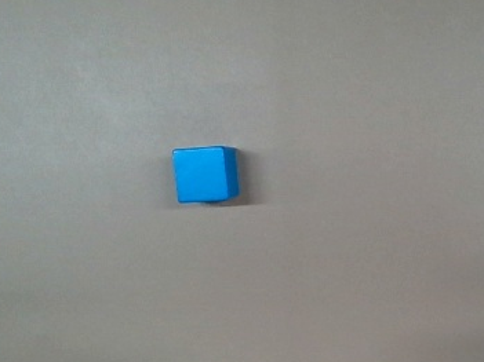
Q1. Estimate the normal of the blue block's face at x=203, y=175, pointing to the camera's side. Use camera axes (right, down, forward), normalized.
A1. x=-0.19, y=0.04, z=-0.98

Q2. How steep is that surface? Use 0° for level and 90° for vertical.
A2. 1 deg

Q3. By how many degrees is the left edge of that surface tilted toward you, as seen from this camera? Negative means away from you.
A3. -15

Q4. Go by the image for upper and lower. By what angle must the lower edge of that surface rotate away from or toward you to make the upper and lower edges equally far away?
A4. turn it 2 deg toward me

